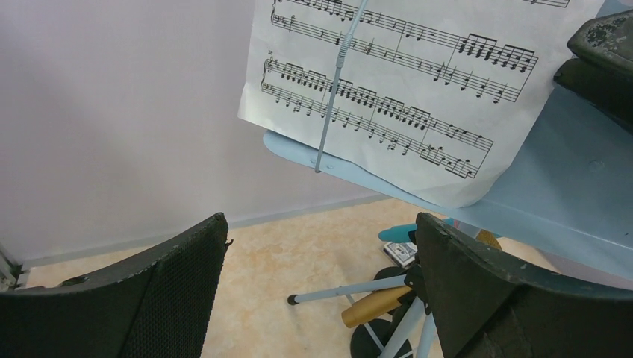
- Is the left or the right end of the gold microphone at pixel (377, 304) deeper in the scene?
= left
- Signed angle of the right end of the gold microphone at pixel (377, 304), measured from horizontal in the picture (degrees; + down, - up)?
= -26
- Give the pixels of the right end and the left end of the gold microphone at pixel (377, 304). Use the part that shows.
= (411, 288) and (342, 321)
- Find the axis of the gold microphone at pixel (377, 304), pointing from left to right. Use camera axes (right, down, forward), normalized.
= [0.75, -0.54, -0.37]
